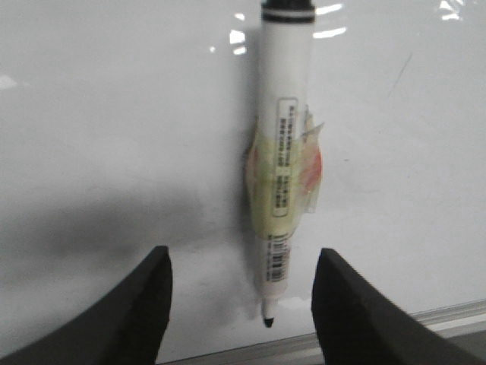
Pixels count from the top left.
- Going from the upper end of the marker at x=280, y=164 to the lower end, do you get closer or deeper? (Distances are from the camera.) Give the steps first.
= Ends: lower x=268, y=327; upper x=292, y=0
Axis, upper to lower (right, down, forward): (-0.03, 0.89, 0.46)
Result: Deeper.
